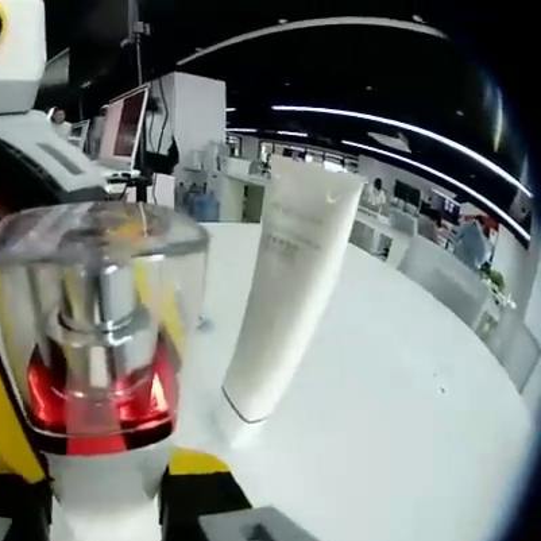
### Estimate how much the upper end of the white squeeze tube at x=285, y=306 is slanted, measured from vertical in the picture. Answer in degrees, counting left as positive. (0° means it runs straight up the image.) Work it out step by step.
Ends: upper x=314, y=161; lower x=226, y=442
Result: -17

